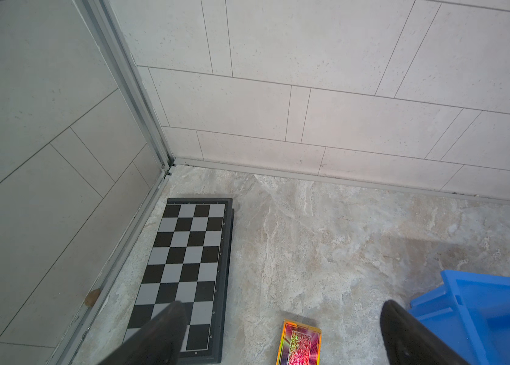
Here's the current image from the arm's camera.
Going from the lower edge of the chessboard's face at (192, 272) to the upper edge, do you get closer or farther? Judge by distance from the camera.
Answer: Farther
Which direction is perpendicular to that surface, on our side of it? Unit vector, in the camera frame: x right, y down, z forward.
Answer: [-0.03, -0.65, -0.76]
